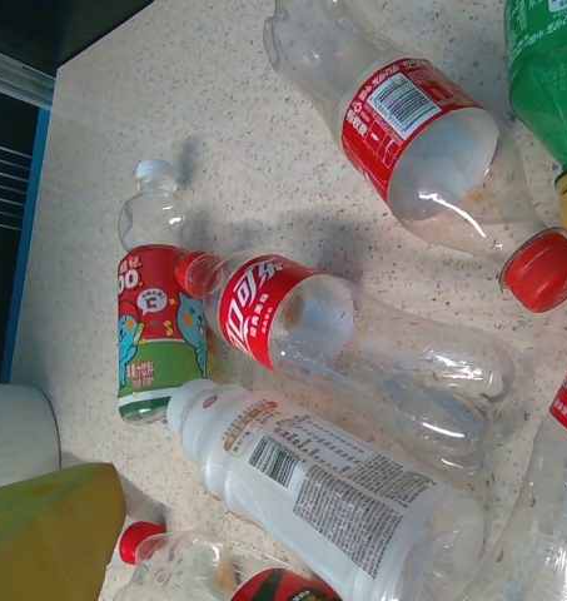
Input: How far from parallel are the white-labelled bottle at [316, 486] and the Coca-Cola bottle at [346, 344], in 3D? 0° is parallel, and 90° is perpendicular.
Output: 7 degrees.
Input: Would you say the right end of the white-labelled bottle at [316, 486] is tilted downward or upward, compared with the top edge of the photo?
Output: Down.
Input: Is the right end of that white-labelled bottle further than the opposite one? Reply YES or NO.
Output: NO
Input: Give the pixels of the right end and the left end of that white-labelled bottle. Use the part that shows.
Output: [470, 585] and [174, 394]
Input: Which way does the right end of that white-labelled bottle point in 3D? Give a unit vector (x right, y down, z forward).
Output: x=0.65, y=0.22, z=-0.73
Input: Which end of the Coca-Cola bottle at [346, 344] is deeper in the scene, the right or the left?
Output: Left.
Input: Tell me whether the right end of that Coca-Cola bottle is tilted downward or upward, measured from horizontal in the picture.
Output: Down.
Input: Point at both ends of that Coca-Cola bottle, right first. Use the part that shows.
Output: [513, 428] and [180, 261]
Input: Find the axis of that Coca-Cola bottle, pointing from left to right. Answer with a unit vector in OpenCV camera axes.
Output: x=0.67, y=0.32, z=-0.67
